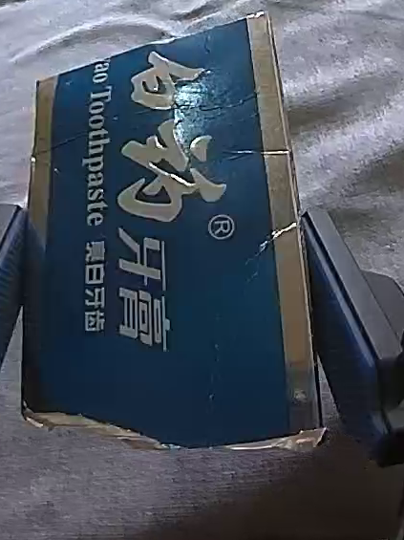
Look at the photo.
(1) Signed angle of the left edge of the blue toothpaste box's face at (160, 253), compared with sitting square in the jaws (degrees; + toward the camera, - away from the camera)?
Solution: -16
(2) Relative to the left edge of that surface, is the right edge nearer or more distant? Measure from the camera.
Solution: Nearer.
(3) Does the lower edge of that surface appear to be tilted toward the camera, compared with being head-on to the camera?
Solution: Yes.
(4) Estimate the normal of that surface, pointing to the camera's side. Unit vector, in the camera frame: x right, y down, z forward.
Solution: [-0.20, -0.26, -0.95]
